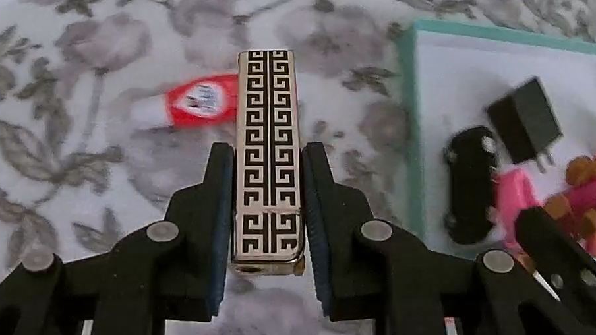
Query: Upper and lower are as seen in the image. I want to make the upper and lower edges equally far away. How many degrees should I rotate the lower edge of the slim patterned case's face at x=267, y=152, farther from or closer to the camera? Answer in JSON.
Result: {"turn": "farther", "degrees": 34}
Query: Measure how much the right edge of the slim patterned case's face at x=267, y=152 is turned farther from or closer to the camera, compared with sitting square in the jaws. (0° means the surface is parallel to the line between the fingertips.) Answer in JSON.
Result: {"direction": "closer", "degrees": 1}
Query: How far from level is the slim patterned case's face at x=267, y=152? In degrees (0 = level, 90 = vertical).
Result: 21 degrees
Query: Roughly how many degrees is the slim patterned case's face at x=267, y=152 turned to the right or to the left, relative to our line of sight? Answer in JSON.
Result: {"direction": "none", "degrees": 0}
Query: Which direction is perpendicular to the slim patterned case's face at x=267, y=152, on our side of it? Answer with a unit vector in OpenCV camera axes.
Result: [0.06, -0.52, -0.85]
